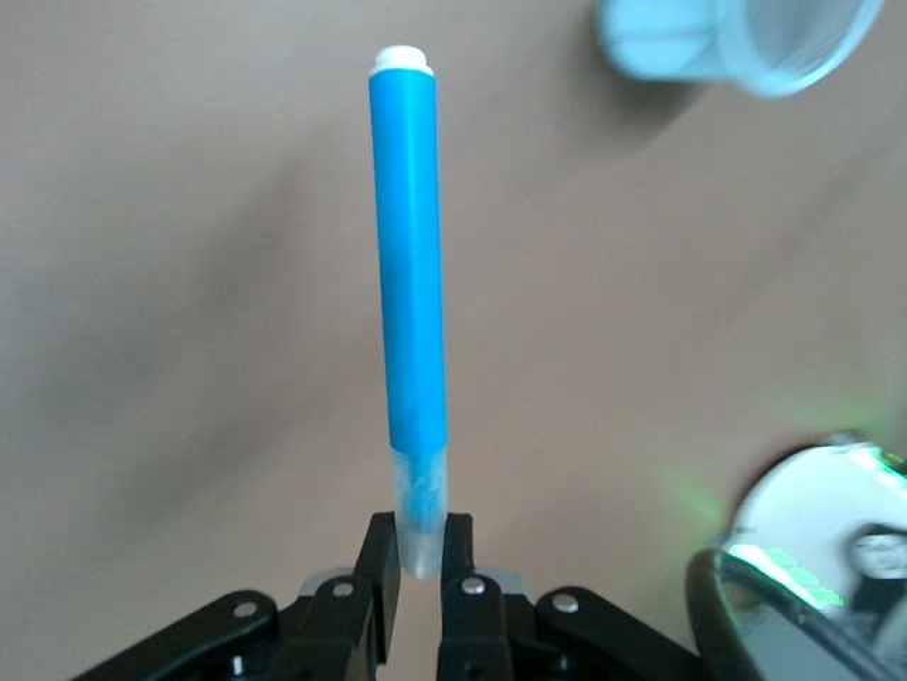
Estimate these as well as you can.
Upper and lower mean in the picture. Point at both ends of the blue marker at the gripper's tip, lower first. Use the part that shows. x=425, y=578 and x=399, y=46
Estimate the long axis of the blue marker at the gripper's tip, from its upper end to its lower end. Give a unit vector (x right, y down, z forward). (0.03, 0.96, 0.27)
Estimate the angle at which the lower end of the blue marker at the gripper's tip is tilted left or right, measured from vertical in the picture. right by 3 deg
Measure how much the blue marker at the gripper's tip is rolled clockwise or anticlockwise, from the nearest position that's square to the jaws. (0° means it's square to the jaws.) anticlockwise by 1 deg
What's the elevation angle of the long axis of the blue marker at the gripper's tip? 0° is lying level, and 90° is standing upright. 10 deg
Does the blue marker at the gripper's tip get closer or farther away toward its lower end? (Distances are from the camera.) farther away
